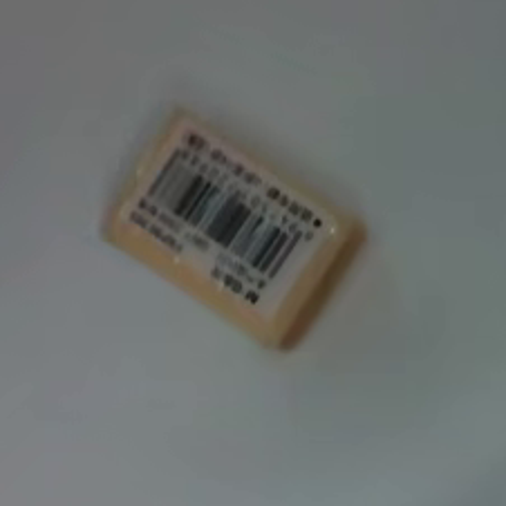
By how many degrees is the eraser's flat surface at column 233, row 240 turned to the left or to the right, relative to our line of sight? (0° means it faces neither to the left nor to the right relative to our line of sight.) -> 14° left
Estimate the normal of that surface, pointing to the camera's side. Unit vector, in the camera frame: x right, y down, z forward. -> x=-0.22, y=-0.10, z=-0.97
